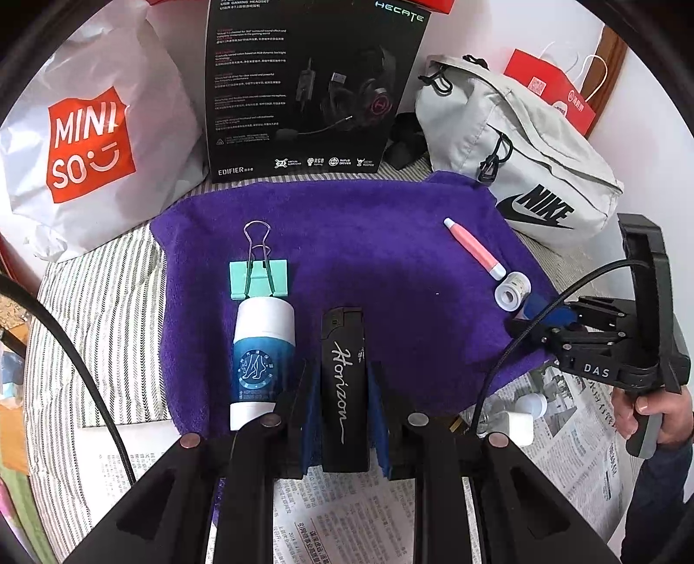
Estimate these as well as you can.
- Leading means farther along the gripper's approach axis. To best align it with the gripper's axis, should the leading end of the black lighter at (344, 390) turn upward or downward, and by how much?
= turn it down by 47 degrees
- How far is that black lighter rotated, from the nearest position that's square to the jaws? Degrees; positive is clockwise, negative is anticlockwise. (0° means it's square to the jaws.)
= -3
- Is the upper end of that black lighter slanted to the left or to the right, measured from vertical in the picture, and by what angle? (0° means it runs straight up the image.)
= left by 2 degrees
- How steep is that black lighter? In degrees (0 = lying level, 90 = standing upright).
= 4 degrees
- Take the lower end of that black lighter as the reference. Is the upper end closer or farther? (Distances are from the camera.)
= farther
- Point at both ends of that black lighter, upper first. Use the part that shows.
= (341, 307) and (347, 472)
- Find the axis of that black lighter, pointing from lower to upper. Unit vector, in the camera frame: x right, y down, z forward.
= (-0.04, -0.85, 0.53)
